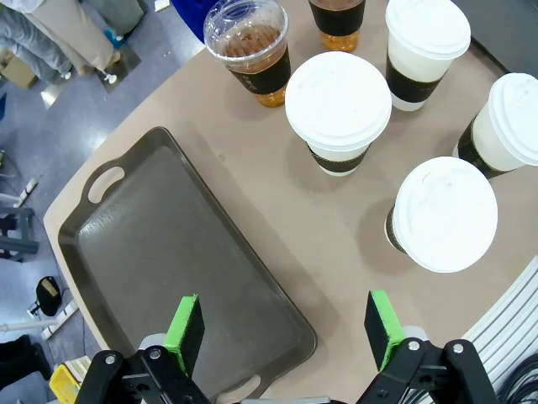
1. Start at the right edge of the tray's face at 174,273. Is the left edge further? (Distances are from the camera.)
Yes.
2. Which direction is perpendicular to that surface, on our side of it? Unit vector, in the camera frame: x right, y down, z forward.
(-0.22, -0.16, -0.96)
